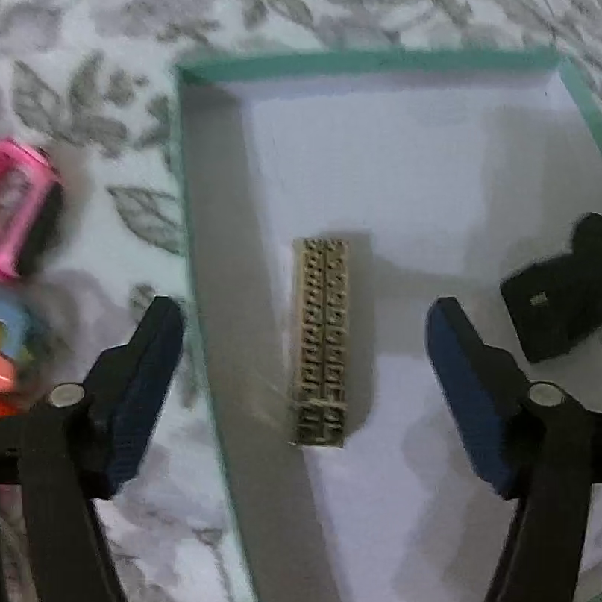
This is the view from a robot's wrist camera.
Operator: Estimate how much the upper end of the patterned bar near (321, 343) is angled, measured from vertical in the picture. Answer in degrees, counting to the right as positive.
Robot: 0
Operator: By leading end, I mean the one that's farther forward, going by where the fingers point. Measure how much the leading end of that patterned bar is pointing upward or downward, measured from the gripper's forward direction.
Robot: 46° up
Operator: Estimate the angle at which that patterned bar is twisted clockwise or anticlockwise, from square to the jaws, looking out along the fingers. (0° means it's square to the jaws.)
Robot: 1° clockwise
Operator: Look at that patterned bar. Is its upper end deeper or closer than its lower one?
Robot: Deeper
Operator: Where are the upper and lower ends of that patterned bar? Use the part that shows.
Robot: (320, 237) and (321, 447)
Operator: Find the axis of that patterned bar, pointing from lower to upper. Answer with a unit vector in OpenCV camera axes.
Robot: x=0.01, y=-0.97, z=0.26
